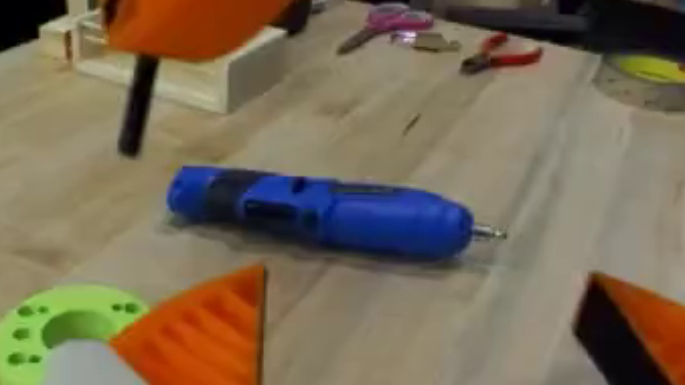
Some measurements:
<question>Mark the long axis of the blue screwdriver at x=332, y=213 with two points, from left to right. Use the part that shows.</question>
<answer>x=169, y=188 and x=505, y=239</answer>
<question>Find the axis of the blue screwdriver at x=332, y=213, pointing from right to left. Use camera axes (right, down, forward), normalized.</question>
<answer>(-0.99, -0.15, 0.07)</answer>
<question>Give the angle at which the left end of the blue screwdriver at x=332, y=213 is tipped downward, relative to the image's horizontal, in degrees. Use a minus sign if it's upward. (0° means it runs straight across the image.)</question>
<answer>-9</answer>
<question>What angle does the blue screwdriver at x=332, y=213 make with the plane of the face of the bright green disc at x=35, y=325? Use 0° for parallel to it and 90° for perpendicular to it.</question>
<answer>2°</answer>
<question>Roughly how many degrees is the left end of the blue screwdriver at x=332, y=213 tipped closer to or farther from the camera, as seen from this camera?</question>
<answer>farther by 5°</answer>
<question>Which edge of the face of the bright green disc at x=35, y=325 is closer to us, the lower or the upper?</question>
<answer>lower</answer>
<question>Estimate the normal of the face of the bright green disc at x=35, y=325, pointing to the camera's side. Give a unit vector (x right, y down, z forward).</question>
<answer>(0.14, -0.86, -0.49)</answer>
